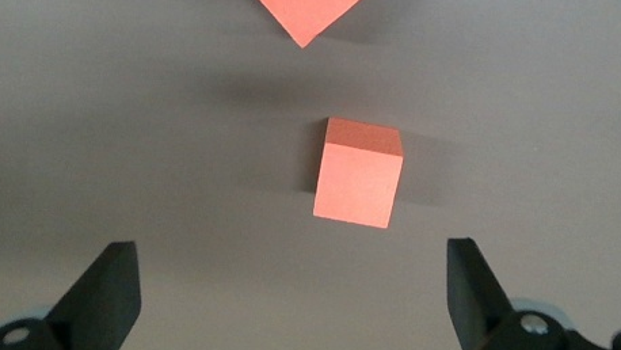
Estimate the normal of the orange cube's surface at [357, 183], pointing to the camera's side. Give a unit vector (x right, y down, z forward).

(-0.10, 0.43, -0.90)

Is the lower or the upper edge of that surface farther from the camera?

the lower edge

